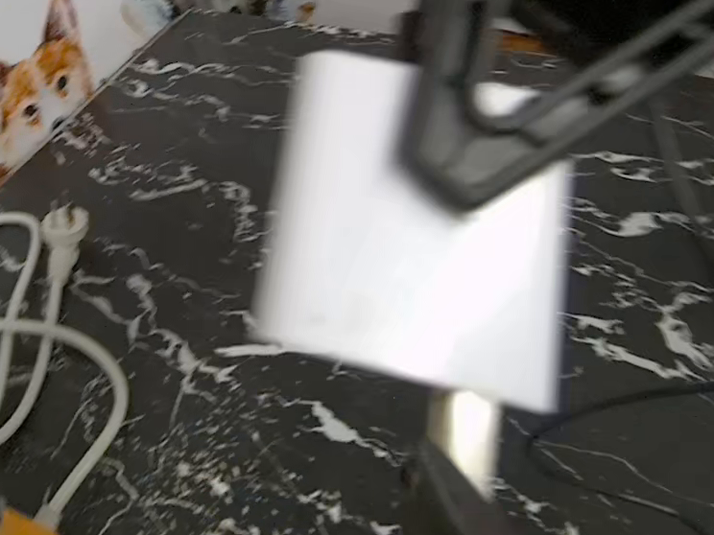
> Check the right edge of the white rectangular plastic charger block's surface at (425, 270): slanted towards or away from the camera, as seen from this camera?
away
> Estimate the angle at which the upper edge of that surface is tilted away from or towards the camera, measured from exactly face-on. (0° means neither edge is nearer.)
3° towards
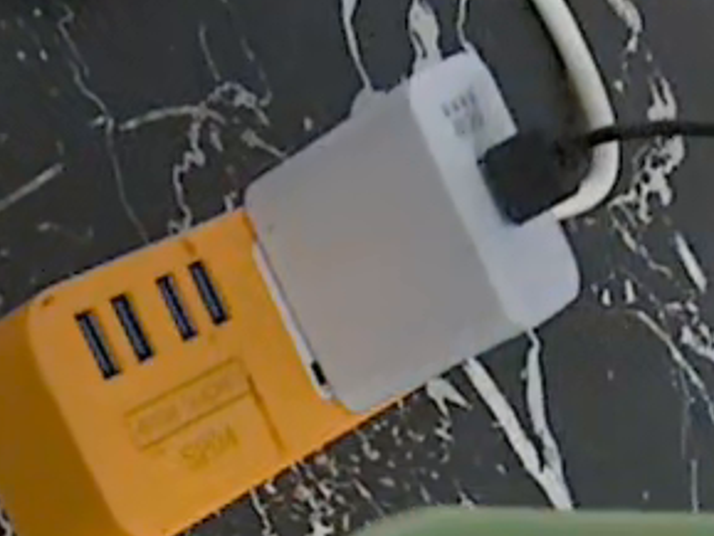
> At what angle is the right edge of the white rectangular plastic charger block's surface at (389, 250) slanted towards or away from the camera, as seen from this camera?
35° towards
